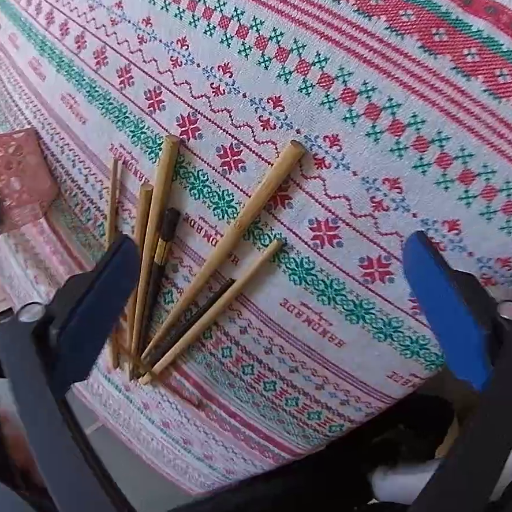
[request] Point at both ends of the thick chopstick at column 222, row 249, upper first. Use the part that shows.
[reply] column 299, row 142 and column 145, row 353
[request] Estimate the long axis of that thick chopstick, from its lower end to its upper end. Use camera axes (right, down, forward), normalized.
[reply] [0.48, -0.59, -0.65]
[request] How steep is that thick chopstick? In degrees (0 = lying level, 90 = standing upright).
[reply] 0 degrees
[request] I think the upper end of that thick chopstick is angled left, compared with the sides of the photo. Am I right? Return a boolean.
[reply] False
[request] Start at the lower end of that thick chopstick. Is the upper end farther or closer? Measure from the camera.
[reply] Closer
